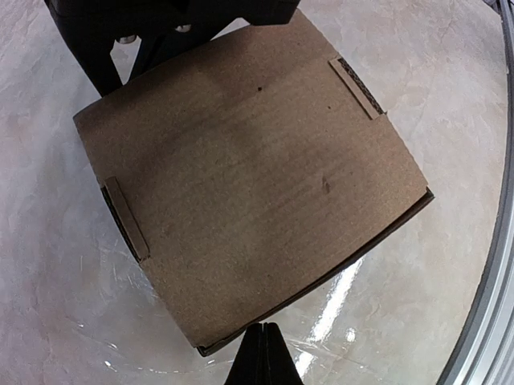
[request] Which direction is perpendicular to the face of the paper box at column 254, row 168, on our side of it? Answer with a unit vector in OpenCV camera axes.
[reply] x=0.05, y=-0.11, z=-0.99
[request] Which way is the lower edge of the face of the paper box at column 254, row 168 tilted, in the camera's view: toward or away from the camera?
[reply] Toward the camera.
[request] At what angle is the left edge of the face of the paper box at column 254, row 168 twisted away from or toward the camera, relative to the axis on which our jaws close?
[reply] Toward the camera by 4°.
